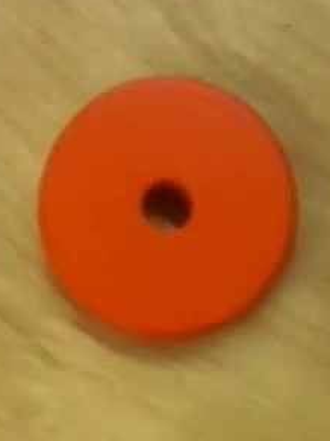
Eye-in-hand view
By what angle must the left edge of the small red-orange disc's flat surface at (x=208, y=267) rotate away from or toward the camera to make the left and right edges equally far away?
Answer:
turn it 1 degree toward the camera
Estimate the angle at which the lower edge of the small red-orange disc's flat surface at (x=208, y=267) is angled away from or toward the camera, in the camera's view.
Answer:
3 degrees toward
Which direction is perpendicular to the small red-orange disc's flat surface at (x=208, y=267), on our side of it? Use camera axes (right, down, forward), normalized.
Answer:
x=-0.05, y=-0.09, z=-0.99
